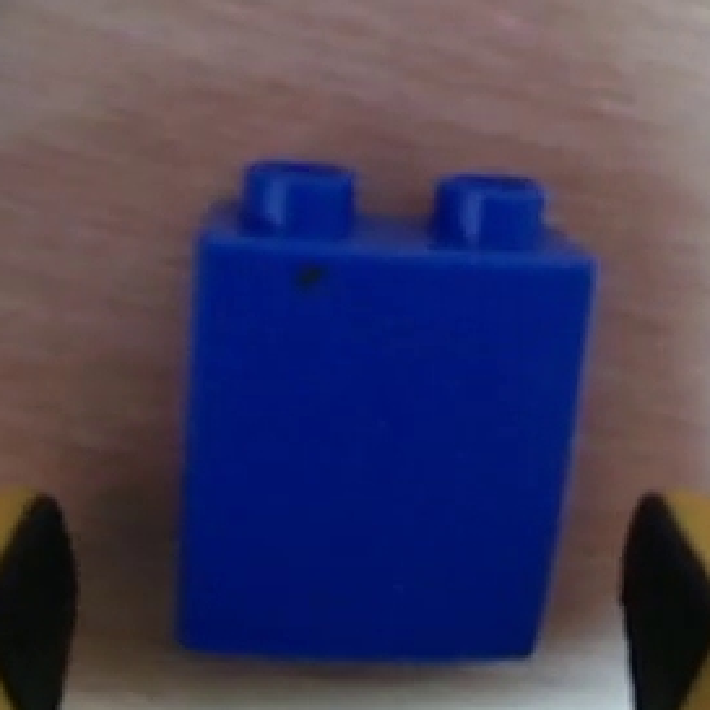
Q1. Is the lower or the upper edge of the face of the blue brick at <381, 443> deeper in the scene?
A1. The lower edge.

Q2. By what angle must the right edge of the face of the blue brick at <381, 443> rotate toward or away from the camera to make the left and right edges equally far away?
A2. Turn it 4 degrees toward the camera.

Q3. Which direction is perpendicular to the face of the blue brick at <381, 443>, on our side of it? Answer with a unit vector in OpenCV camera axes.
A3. (0.05, 0.31, -0.95)

